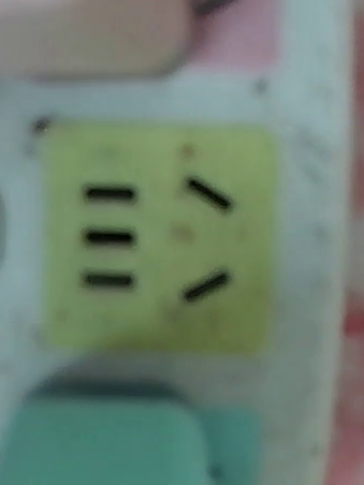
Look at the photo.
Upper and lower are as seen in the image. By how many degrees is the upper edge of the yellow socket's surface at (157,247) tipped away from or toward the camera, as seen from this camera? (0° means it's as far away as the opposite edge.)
Toward the camera by 7 degrees

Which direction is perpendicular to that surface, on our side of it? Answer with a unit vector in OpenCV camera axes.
[0.02, 0.11, -0.99]

